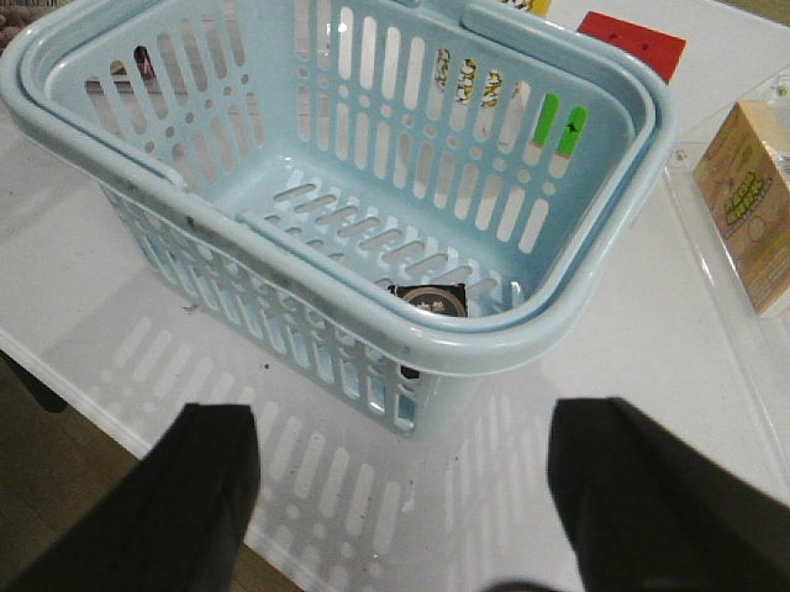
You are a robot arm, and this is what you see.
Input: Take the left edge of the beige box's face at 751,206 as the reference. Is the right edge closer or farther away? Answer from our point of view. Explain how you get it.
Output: Normal (right, down, forward): [-1.00, -0.01, -0.09]
Result: Closer.
